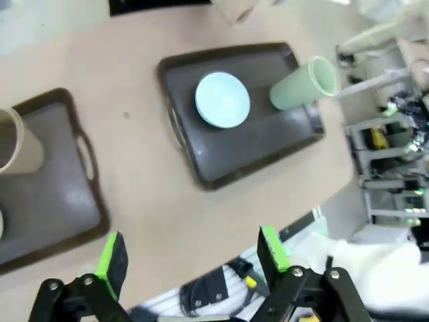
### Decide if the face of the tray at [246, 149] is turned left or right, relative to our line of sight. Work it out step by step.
Normal (right, down, forward): [0.39, -0.12, -0.91]
Result: Right

